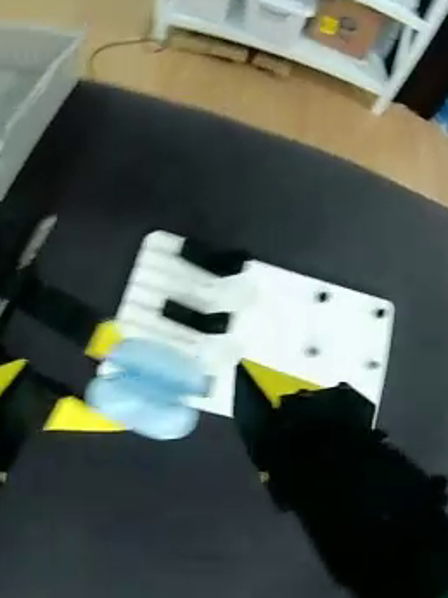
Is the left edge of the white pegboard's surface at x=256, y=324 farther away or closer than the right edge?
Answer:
Closer.
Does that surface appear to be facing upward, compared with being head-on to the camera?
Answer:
Yes.
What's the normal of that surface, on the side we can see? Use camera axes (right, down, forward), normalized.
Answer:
x=0.21, y=-0.24, z=-0.95
